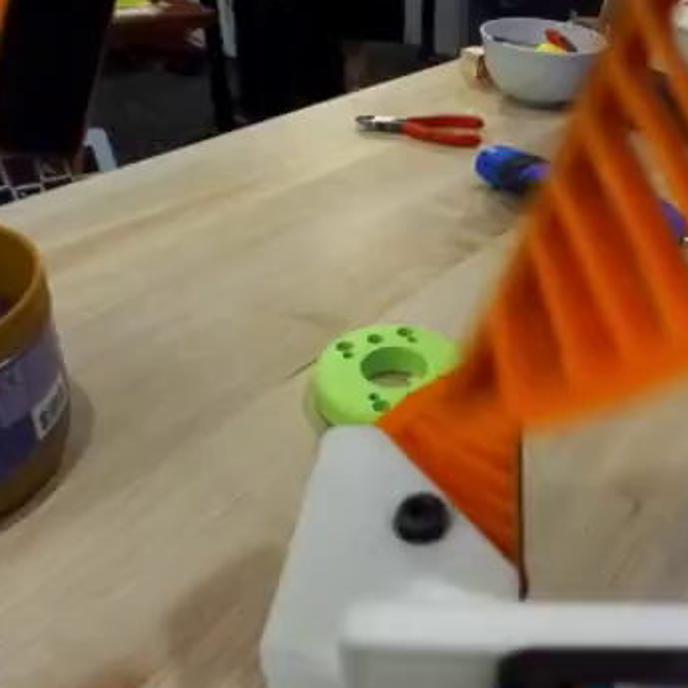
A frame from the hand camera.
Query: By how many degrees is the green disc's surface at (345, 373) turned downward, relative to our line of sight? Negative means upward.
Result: -51
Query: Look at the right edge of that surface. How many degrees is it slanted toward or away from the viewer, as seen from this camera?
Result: 4 degrees toward the viewer.
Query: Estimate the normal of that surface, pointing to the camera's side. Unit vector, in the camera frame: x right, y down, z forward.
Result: (-0.04, -0.80, -0.59)
